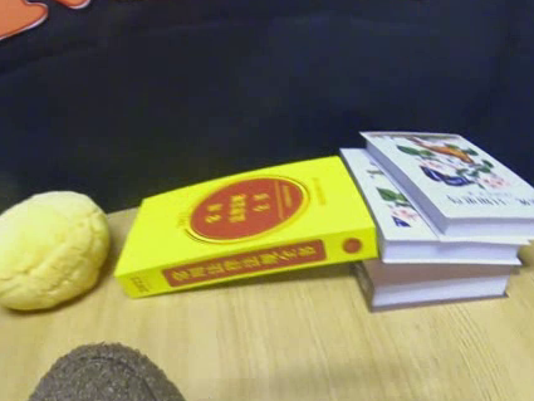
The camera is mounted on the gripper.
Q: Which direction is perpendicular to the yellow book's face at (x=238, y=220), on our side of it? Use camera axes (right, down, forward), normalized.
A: (-0.26, -0.82, -0.51)
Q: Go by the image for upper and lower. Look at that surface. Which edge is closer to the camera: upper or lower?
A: Lower.
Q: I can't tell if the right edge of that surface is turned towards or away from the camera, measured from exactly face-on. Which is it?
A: Towards.
